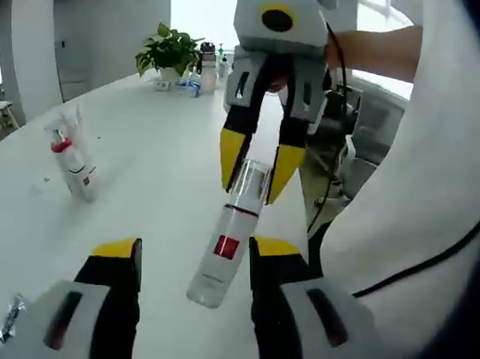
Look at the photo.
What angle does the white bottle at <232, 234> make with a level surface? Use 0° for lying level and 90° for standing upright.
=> 30°.
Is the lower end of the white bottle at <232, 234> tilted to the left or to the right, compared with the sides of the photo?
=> Left.
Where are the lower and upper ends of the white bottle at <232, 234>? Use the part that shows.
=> <201, 304> and <257, 161>
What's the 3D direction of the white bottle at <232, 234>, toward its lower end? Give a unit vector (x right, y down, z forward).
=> (-0.30, 0.89, -0.34)
